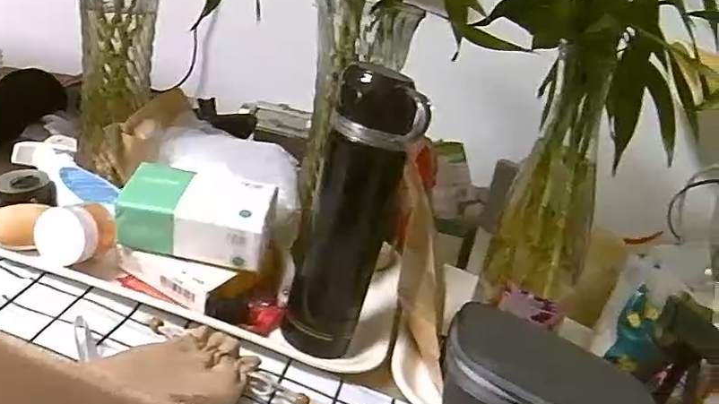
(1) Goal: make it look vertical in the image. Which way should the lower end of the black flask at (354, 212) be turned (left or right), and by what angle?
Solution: Turn it right by 14 degrees
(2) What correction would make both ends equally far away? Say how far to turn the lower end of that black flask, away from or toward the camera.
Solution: Turn it toward the camera by 21 degrees
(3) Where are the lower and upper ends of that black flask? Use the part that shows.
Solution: (312, 356) and (386, 67)
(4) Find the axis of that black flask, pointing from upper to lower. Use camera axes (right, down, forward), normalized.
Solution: [-0.27, 0.91, 0.33]
